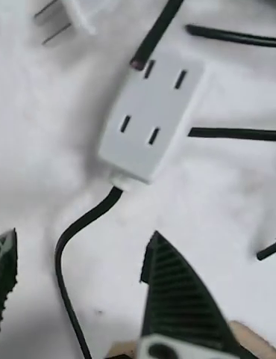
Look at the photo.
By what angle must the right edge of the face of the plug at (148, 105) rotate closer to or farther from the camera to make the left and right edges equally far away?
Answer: turn it farther from the camera by 11 degrees
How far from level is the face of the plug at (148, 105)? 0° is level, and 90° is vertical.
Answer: 28 degrees
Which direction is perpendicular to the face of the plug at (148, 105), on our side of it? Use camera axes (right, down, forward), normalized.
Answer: [-0.22, 0.07, -0.97]
